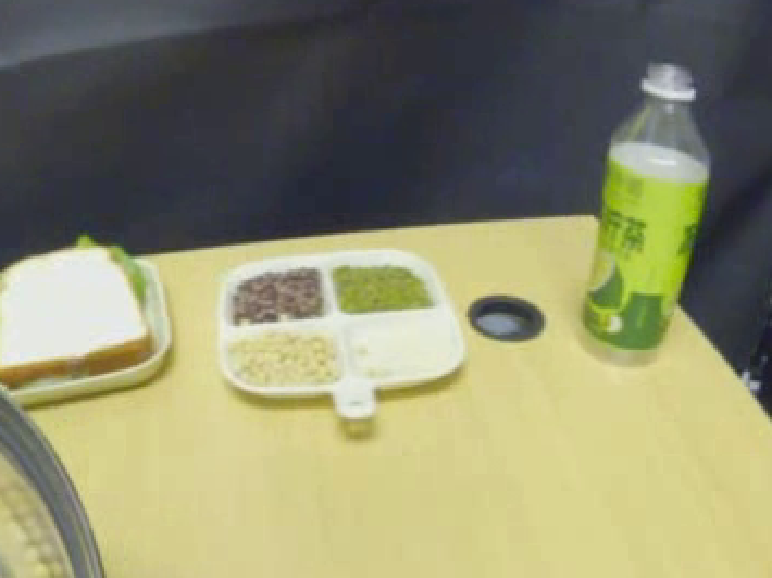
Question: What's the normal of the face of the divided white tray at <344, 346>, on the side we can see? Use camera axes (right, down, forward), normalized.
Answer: (0.01, -0.82, -0.58)

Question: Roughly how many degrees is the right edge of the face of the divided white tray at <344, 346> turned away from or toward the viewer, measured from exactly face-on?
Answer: Toward the viewer by 2°

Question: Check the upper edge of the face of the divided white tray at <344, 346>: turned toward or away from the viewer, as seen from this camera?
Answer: Away from the viewer

